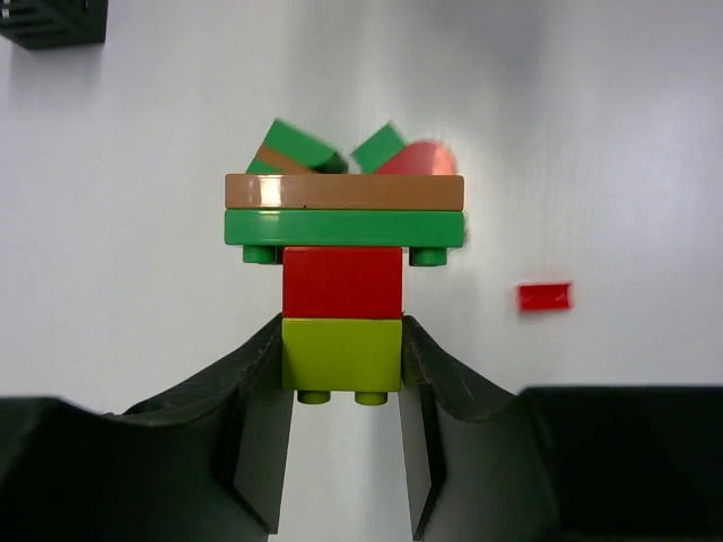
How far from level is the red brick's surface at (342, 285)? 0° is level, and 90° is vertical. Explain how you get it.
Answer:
Normal (right, down, forward): (-0.03, 0.03, -1.00)
Up: (-0.23, -0.06, -0.97)
Result: 13°
